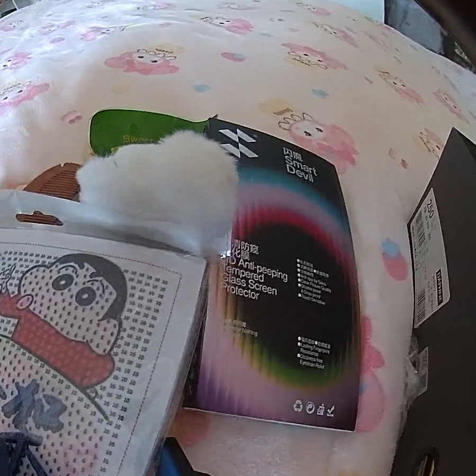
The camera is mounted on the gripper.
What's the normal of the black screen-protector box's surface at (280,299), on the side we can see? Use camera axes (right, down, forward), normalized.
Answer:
[0.32, -0.48, -0.82]
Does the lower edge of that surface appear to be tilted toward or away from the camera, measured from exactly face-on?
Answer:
Toward
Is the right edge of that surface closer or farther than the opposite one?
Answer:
Farther
